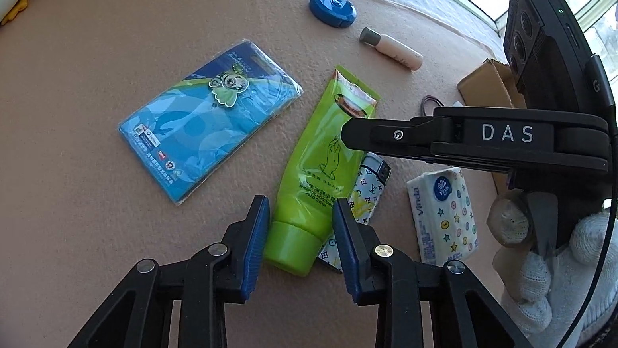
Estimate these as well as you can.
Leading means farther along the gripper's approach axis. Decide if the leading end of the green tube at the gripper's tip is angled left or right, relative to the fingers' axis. Right.
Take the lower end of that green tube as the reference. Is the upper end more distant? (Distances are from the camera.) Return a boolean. True
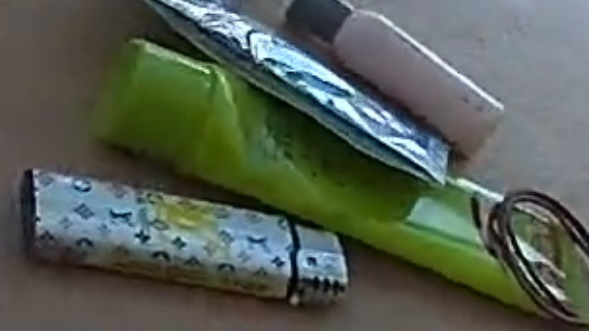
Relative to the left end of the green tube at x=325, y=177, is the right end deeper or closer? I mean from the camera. Deeper.
